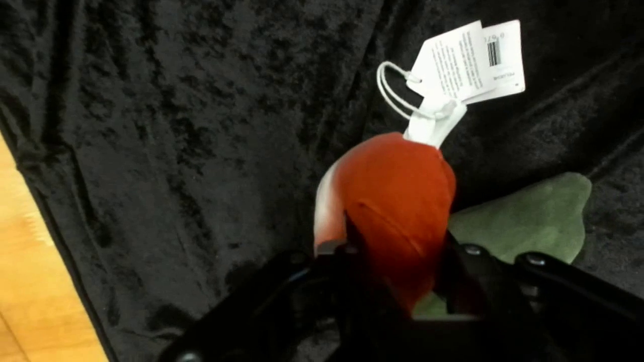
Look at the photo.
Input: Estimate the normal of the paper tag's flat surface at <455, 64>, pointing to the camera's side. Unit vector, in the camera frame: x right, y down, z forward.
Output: (-0.07, 0.32, -0.94)
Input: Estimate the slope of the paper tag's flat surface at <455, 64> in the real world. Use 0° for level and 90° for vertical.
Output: 0°
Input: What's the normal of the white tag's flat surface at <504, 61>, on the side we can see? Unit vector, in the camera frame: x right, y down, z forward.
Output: (-0.08, 0.31, -0.95)
